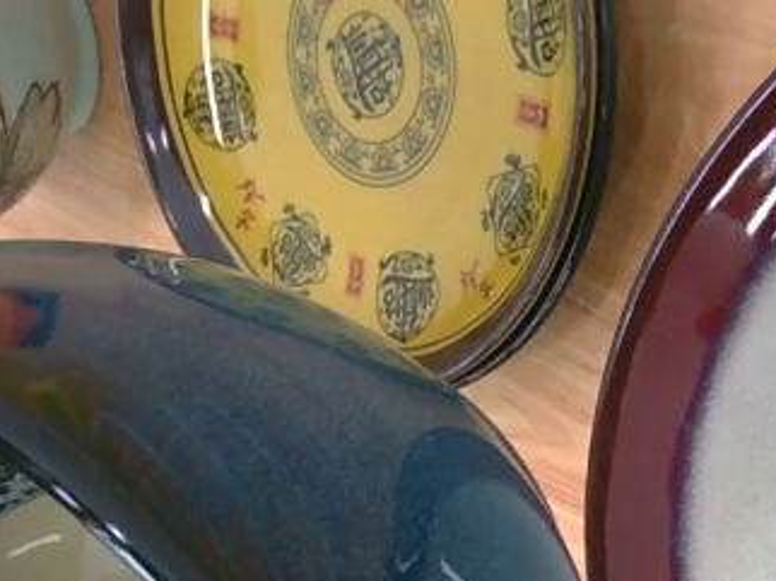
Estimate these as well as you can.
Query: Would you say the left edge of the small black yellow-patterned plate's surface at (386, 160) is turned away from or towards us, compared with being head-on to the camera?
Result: away
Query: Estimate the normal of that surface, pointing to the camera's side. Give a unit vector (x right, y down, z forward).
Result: [-0.69, 0.16, -0.71]
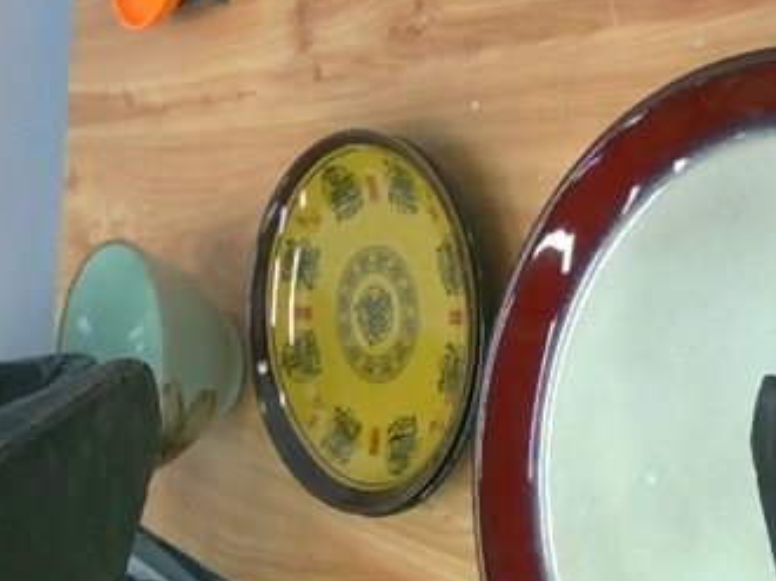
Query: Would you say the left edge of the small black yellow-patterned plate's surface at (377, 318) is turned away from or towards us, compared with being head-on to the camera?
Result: away
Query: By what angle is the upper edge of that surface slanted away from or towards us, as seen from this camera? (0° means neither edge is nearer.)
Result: towards by 3 deg
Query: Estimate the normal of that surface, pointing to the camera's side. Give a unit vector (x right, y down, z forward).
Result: [-0.79, 0.02, -0.61]
